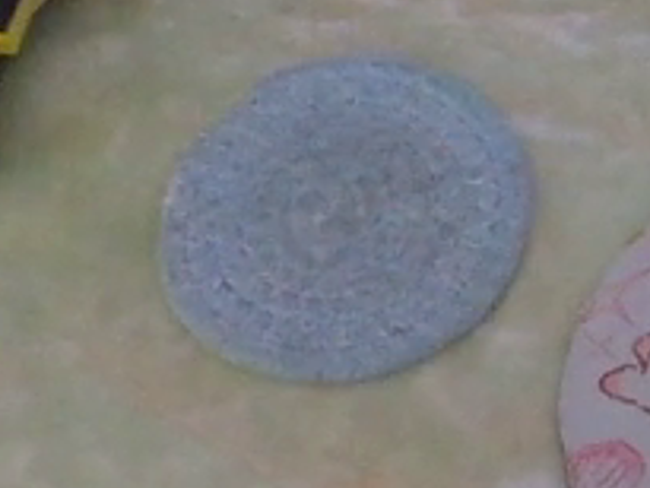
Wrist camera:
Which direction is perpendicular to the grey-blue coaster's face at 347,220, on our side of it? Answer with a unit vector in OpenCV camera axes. [-0.15, -0.57, -0.81]
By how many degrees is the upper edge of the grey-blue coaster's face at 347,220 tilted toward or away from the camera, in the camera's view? Away from the camera by 36 deg.
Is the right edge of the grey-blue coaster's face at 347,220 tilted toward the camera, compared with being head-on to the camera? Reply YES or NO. YES
